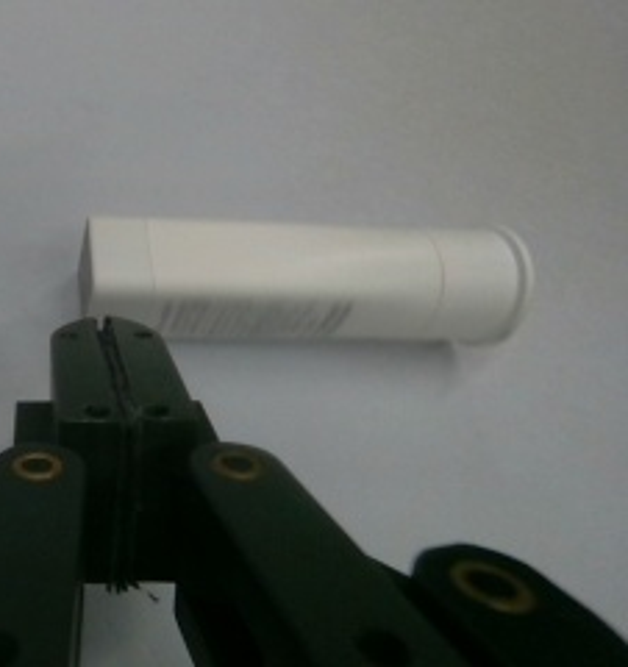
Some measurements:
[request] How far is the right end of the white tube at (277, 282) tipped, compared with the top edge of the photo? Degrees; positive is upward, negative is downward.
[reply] -2
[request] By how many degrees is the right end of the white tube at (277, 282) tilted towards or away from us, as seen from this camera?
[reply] 27° away from us
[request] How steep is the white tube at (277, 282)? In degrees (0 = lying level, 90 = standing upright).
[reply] 2°
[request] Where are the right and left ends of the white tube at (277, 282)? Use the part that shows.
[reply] (529, 291) and (79, 274)
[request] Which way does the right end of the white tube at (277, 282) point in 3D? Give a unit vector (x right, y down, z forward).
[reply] x=0.88, y=0.03, z=0.47
